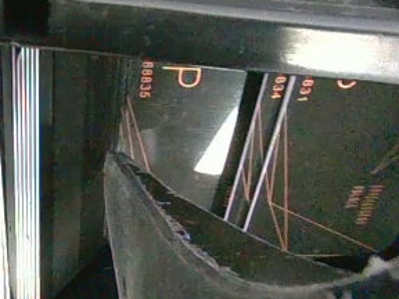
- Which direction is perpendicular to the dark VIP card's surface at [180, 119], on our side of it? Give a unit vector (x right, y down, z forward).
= x=0.07, y=0.62, z=-0.79
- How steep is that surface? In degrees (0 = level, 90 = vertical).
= 5 deg
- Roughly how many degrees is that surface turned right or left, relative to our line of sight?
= right by 3 deg
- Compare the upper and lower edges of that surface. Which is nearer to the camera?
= the upper edge
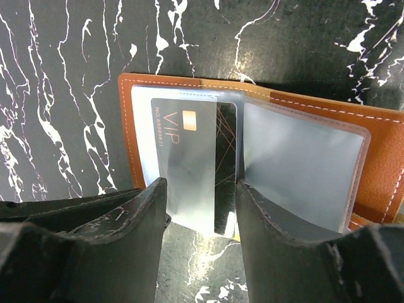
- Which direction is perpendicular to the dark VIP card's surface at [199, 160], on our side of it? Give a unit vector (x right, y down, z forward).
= x=-0.45, y=0.38, z=-0.81
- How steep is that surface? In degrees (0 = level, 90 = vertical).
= 2 deg
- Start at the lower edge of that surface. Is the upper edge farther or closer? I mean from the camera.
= closer
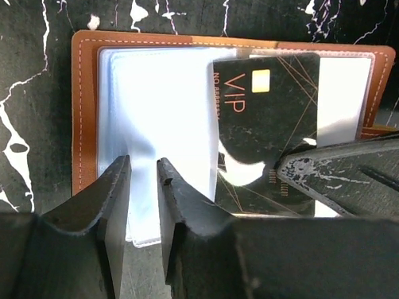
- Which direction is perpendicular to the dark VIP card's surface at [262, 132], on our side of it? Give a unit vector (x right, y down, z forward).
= x=0.13, y=0.35, z=-0.93
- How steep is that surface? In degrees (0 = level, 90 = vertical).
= 19 deg
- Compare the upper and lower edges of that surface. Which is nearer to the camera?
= the upper edge
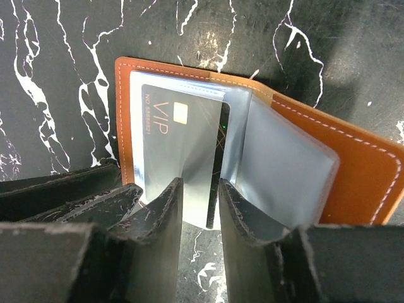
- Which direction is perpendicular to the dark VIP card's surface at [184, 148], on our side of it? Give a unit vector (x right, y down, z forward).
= x=-0.36, y=0.41, z=-0.84
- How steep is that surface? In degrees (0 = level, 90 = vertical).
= 3 deg
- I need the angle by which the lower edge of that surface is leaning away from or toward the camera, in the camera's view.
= away from the camera by 26 deg
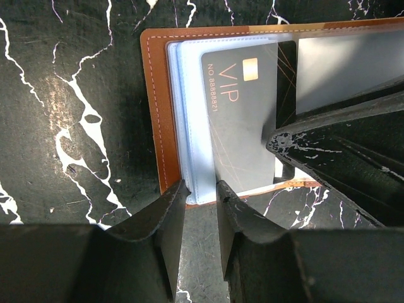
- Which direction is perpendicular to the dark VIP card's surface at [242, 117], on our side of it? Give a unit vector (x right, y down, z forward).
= x=0.23, y=0.32, z=-0.92
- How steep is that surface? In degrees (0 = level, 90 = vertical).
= 3 deg
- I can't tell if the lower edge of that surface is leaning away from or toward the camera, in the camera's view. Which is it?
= away from the camera
